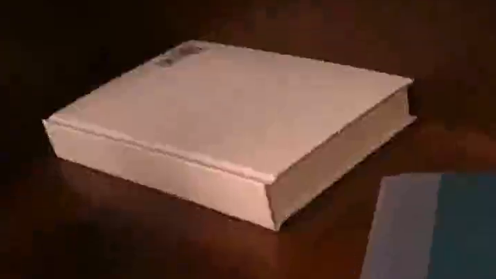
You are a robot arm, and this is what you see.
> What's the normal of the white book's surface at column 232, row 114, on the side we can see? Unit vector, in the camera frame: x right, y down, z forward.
[-0.21, -0.88, -0.43]
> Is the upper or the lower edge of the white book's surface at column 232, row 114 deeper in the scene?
upper
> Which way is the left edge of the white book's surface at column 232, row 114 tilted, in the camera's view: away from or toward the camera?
away
